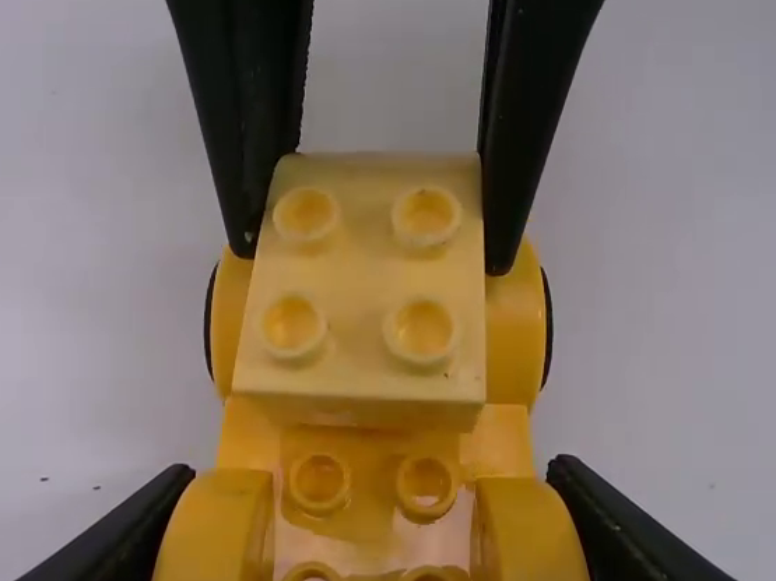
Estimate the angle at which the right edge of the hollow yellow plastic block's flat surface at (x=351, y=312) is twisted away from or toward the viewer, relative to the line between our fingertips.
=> 2 deg toward the viewer
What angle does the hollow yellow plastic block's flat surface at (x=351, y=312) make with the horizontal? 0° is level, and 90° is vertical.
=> 11 deg
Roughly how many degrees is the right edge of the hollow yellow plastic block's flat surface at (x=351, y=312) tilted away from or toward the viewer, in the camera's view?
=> 4 deg toward the viewer
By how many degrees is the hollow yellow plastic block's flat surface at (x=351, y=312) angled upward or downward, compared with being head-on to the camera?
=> 18 deg upward
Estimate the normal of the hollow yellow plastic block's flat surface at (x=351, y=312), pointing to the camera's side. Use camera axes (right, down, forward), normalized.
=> (0.00, -0.35, -0.94)
